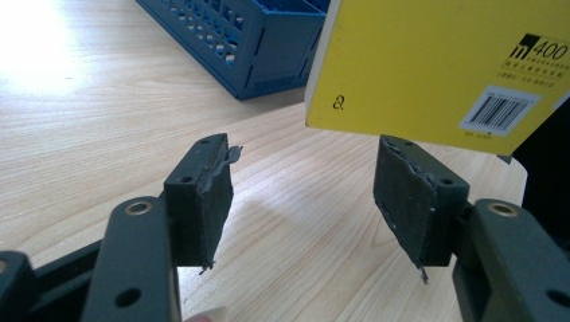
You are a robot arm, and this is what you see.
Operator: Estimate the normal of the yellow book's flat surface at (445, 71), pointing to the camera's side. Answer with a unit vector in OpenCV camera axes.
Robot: [0.01, 0.65, -0.76]
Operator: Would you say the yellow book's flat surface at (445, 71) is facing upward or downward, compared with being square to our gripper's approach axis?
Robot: down
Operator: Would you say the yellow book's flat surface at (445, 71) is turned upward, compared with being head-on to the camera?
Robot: nope
